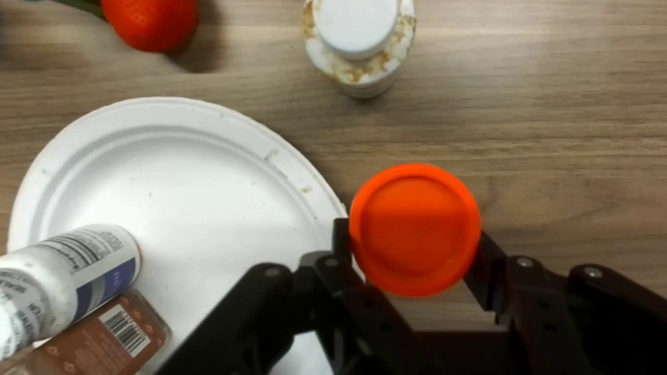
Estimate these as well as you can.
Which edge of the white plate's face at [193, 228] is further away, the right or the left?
The left edge.
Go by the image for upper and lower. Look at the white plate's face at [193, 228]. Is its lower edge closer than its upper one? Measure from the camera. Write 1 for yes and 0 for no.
0
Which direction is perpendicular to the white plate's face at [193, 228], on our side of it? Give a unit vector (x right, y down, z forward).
x=-0.11, y=0.19, z=-0.97
